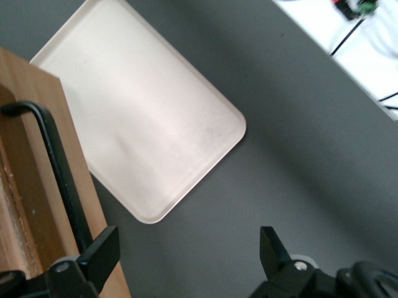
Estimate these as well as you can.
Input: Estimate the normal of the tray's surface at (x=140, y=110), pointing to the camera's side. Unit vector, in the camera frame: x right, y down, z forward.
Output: (-0.05, 0.01, -1.00)
